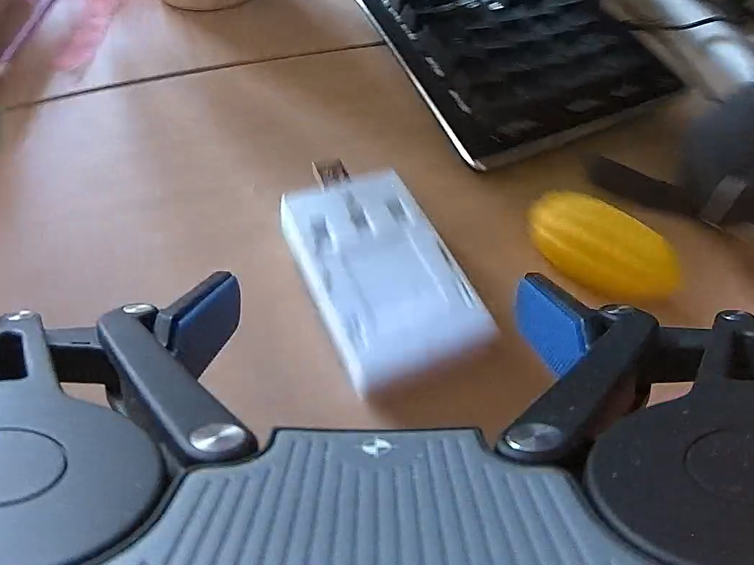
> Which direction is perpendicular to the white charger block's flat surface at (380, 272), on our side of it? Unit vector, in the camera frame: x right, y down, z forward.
(0.05, -0.48, -0.88)
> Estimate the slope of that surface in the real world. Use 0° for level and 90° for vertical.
4 degrees
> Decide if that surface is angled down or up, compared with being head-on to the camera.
Up
